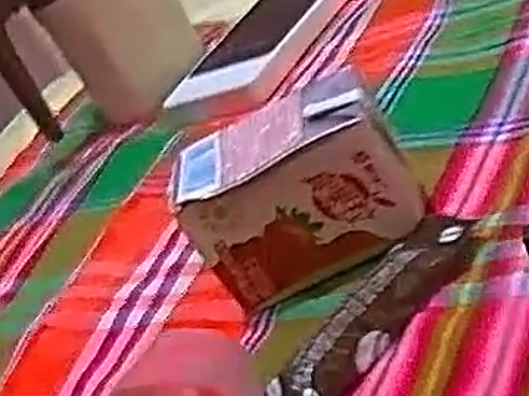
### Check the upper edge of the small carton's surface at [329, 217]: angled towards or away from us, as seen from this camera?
Towards.

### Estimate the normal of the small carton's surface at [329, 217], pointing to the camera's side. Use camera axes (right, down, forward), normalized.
(-0.03, 0.56, -0.83)

